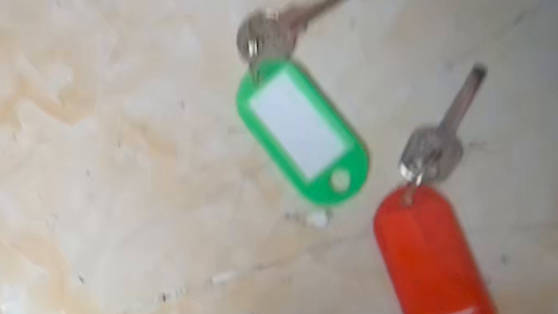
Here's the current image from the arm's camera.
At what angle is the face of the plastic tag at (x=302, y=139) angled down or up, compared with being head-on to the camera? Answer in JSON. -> {"direction": "up", "degrees": 16}
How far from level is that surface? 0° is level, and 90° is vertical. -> 0 degrees
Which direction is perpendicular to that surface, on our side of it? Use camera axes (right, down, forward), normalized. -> x=0.01, y=-0.25, z=-0.97
